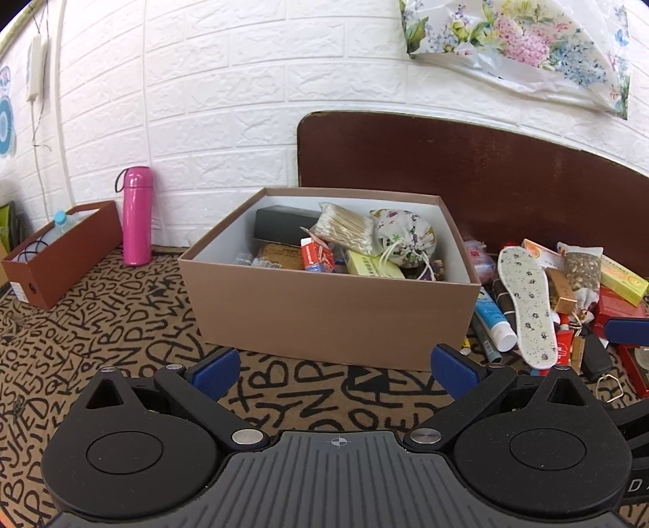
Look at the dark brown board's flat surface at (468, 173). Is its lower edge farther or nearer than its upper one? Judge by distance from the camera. Farther.
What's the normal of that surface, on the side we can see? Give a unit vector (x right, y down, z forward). [-0.16, 0.48, -0.86]
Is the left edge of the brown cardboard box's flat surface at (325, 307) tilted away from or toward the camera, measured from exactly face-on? Away.
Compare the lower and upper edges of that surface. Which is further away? Lower.
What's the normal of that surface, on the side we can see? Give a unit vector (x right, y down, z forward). [-0.18, 0.53, -0.83]
